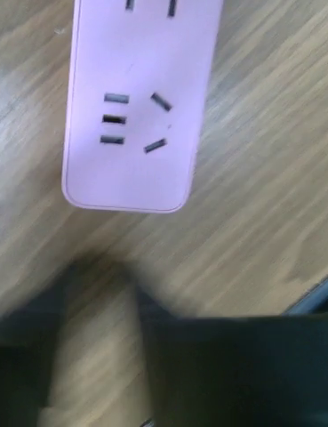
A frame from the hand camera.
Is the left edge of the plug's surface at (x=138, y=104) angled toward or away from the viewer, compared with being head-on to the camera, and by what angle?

Toward by 12 deg.

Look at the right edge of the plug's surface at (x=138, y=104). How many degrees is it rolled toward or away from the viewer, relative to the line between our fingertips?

Away by 8 deg.

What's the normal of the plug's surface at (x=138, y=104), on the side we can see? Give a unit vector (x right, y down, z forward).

[0.27, 0.34, -0.90]

